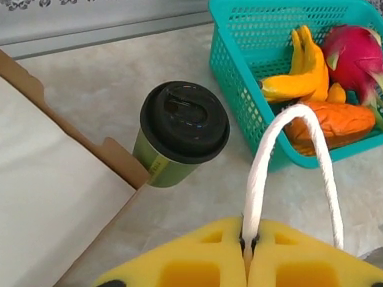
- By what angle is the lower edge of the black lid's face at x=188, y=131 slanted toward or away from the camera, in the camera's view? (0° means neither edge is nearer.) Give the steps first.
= Normal (right, down, forward): (0.34, -0.43, -0.84)
Result: toward the camera by 29 degrees
